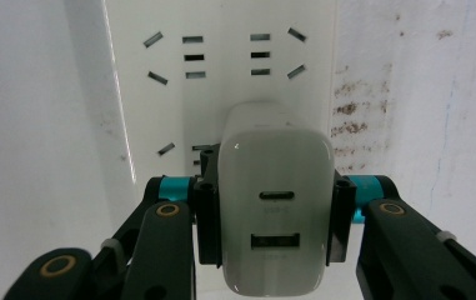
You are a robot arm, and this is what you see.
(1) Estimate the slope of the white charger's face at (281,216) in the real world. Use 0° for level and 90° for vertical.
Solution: 4°
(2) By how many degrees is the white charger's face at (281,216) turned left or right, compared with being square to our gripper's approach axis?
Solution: 2° right
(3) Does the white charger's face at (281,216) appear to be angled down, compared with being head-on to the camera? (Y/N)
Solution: Y
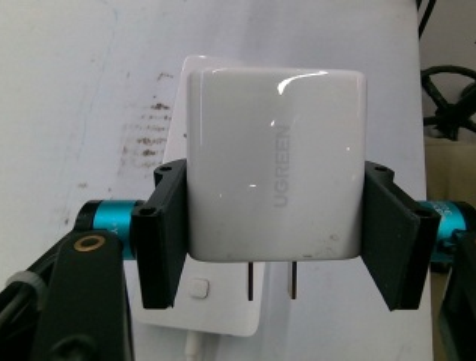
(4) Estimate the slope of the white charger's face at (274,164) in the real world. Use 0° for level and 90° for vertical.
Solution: 25°
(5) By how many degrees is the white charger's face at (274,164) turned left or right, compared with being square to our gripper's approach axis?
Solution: 2° right
